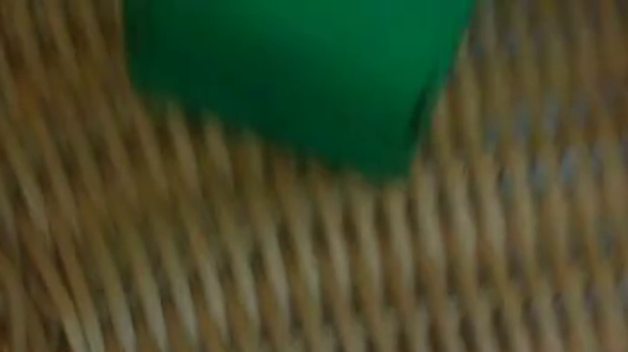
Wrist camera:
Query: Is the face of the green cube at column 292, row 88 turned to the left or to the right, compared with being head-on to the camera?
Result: To the left.
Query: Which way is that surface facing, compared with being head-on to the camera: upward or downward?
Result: Downward.
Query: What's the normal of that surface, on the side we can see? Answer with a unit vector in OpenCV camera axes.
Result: [-0.34, 0.84, -0.43]
